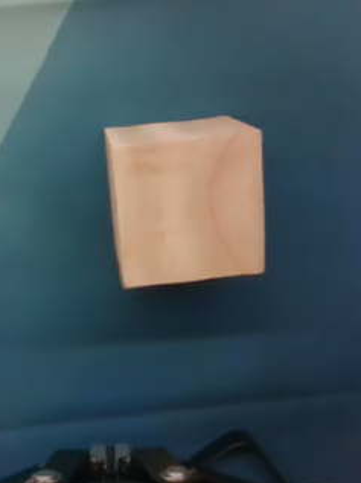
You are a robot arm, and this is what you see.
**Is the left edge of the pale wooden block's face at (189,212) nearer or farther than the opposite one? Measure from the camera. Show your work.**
Normal (right, down, forward): (0.15, 0.23, -0.96)
Result: nearer

